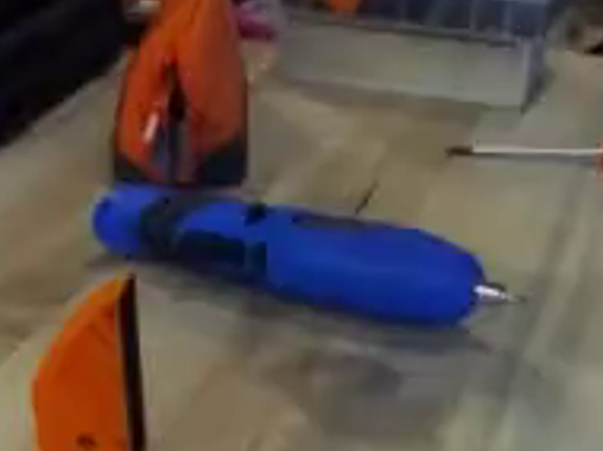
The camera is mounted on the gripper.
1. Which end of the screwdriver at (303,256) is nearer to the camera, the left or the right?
The right end.
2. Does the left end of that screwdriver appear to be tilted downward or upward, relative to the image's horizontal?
Upward.
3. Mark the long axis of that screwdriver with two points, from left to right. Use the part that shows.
(94,207) and (511,305)
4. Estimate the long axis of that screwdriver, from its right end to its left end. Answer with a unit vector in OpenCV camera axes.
x=-0.90, y=-0.20, z=0.39
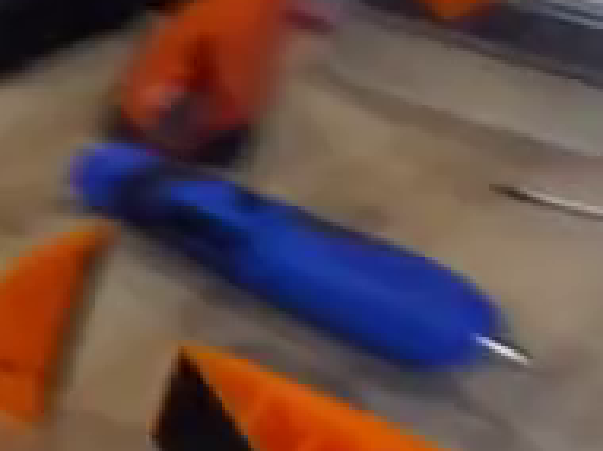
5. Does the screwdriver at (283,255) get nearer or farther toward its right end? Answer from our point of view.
Nearer.
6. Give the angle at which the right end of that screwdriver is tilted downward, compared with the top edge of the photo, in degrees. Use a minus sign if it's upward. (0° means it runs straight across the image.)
25
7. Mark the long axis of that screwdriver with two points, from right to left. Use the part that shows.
(525,367) and (75,160)
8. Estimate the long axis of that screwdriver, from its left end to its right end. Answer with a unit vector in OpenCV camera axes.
x=0.83, y=0.43, z=-0.37
